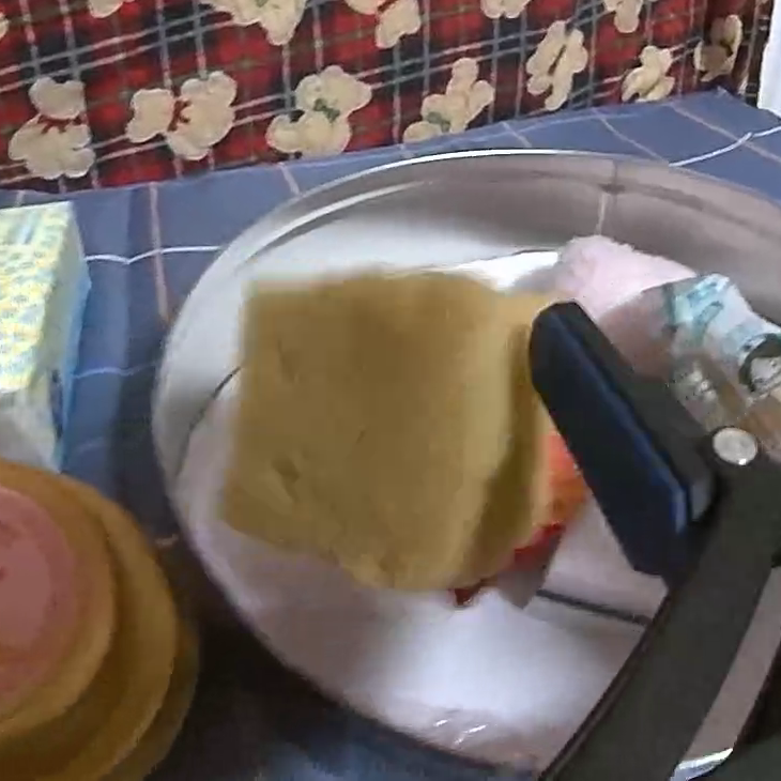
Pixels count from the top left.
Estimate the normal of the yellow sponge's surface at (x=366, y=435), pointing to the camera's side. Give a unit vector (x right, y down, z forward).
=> [-0.34, 0.13, -0.93]
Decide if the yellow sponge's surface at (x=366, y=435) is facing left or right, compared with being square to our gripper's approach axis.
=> Left.
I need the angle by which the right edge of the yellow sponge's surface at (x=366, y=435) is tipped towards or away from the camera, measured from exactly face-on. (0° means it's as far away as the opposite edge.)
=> Towards by 22°.
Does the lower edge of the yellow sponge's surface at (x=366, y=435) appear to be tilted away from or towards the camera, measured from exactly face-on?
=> Away.
